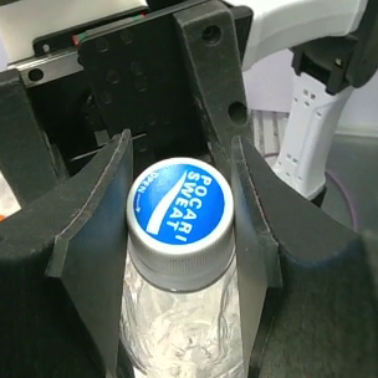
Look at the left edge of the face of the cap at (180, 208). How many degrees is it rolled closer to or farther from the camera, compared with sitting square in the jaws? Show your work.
Normal (right, down, forward): x=-0.04, y=-0.48, z=-0.88
Line between the fingertips: x=1.00, y=0.00, z=-0.03
Result: 0°
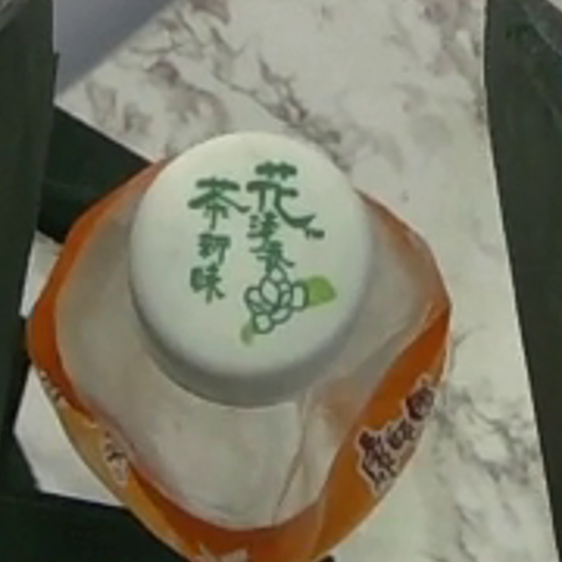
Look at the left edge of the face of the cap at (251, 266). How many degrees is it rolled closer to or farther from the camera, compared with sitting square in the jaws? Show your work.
Normal (right, down, forward): x=-0.06, y=-0.21, z=-0.98
Line between the fingertips: x=1.00, y=-0.01, z=-0.04
Result: 1° farther from the camera
